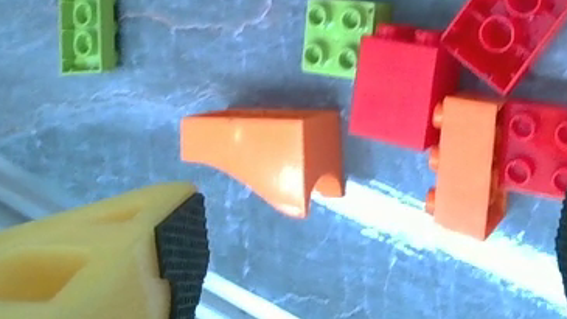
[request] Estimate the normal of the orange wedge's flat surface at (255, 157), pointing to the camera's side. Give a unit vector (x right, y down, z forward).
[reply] x=-0.56, y=0.19, z=-0.81
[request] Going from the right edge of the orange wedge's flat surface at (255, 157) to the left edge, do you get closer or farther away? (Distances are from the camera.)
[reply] farther away
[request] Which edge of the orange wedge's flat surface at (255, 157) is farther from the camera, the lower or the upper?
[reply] the lower edge
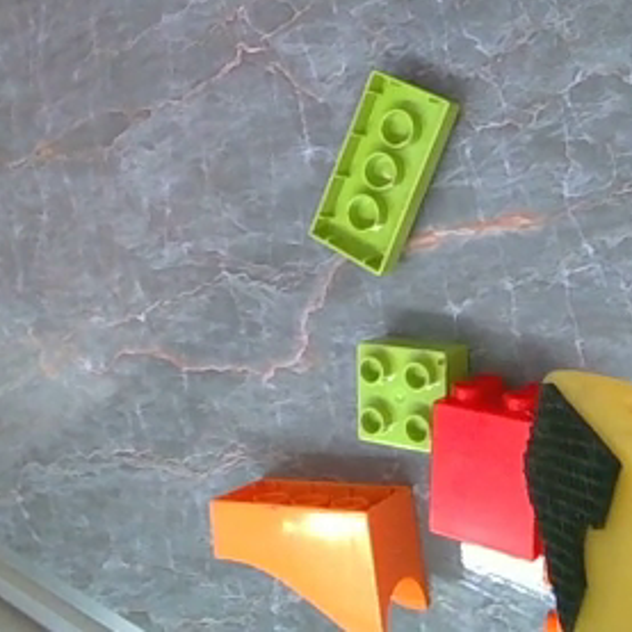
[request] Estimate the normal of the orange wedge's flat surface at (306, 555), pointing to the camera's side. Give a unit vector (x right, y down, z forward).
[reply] x=-0.54, y=0.12, z=-0.84
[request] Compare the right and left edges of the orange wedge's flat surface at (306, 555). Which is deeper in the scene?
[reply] the left edge
